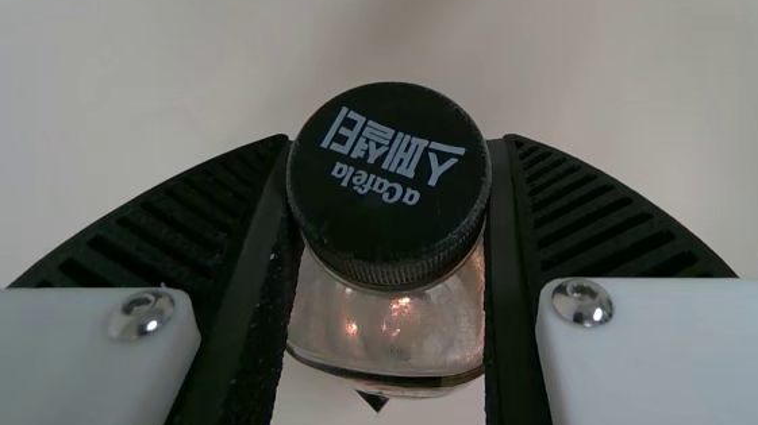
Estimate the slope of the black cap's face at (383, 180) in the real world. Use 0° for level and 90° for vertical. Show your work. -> Normal (right, down, forward): (-0.08, -0.39, -0.92)
Up: (-0.08, -0.35, -0.93)
Result: 2°
